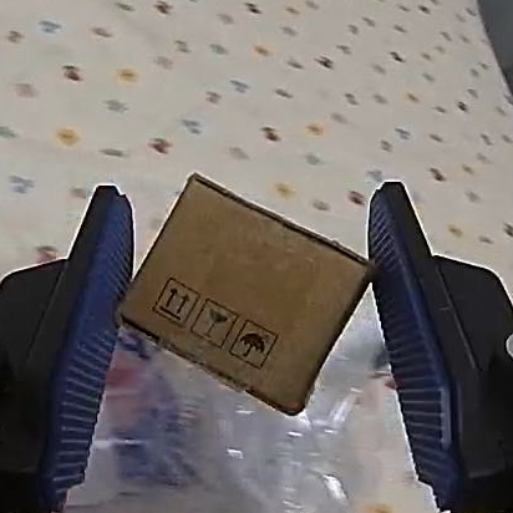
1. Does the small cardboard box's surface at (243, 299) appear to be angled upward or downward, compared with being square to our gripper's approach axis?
up
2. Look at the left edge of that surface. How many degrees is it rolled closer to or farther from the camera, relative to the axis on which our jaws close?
3° closer
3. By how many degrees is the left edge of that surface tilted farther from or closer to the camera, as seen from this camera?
3° closer
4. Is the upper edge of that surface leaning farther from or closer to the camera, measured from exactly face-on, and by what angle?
8° closer
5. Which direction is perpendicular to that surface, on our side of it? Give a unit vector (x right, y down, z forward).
x=0.07, y=0.08, z=-0.99
